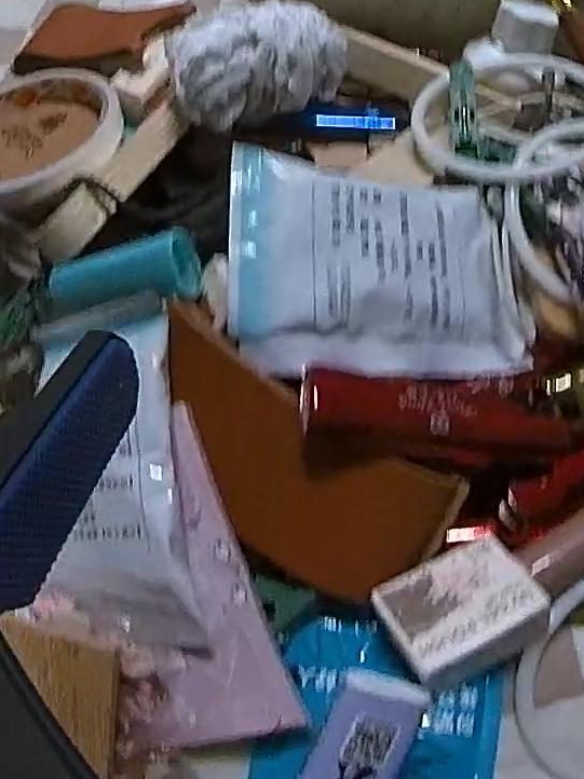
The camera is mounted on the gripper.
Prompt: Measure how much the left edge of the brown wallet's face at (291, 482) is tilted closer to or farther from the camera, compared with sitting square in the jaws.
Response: 2° closer to the camera

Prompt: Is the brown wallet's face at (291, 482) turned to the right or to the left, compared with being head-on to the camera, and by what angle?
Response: 7° to the left

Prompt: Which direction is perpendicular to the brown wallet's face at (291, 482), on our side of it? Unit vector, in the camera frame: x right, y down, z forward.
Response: x=-0.12, y=0.06, z=-0.99

